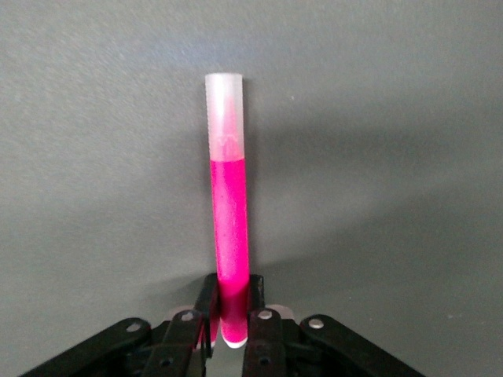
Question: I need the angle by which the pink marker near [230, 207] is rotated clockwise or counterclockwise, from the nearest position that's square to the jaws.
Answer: 0°

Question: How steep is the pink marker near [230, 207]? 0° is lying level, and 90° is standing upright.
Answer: 2°

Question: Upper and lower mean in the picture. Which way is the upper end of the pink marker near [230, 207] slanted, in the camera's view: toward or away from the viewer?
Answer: toward

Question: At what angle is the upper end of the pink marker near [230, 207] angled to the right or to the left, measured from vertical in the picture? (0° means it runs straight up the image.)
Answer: left by 2°

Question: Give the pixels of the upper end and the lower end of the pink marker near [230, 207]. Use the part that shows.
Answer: [224, 73] and [236, 347]

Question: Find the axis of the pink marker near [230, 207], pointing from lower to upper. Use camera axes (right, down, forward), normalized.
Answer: [-0.03, -0.98, -0.21]

